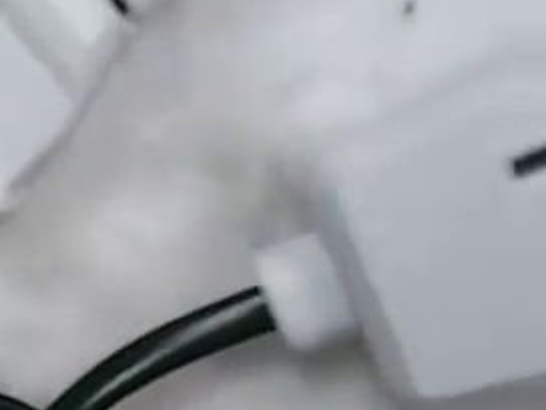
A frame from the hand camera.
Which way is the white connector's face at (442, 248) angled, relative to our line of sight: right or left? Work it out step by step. Normal (right, down, forward): x=0.18, y=0.19, z=-0.97
Result: right
